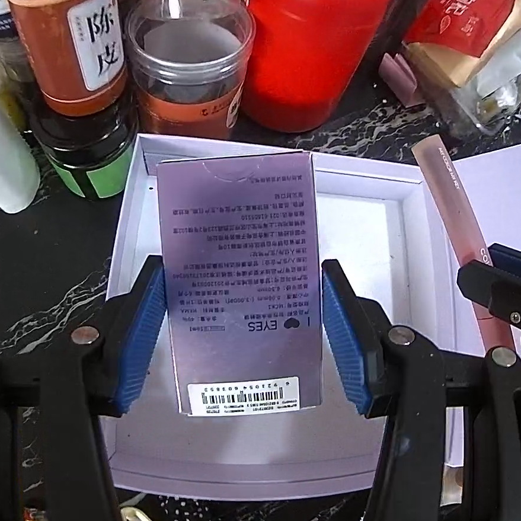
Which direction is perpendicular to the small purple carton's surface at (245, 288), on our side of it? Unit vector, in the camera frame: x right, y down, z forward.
x=0.07, y=0.15, z=-0.99
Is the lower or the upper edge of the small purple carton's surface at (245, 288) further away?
The lower edge
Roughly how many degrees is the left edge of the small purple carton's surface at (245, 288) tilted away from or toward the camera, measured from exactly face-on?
Toward the camera by 2 degrees
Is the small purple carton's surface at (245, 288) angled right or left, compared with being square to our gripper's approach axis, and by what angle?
0 degrees
